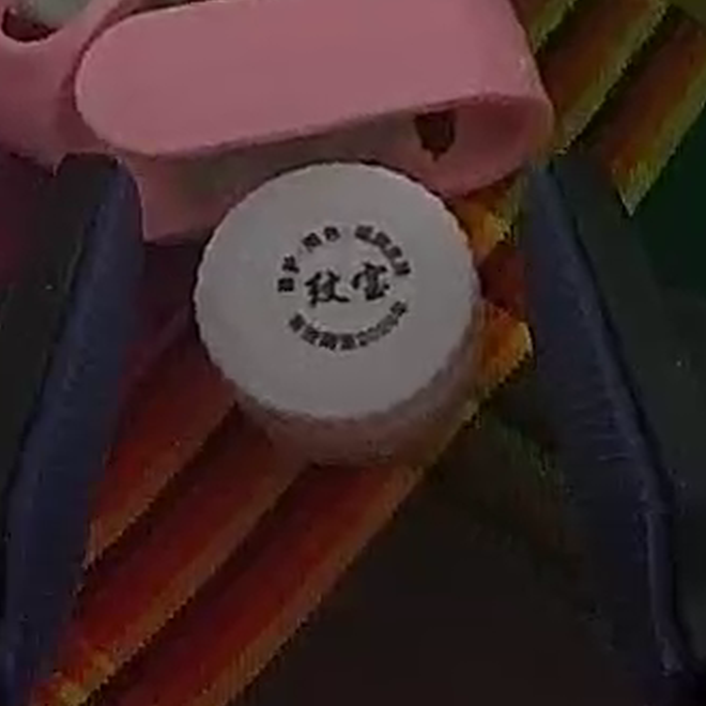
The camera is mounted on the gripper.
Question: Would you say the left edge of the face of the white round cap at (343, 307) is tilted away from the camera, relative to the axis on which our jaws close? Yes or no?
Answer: yes

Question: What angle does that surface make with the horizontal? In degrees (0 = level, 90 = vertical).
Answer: 5°

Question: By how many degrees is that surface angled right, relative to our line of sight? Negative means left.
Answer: -8

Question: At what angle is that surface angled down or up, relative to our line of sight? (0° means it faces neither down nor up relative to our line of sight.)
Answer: up by 18°

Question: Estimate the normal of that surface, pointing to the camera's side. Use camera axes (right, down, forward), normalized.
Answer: [-0.12, -0.28, -0.95]

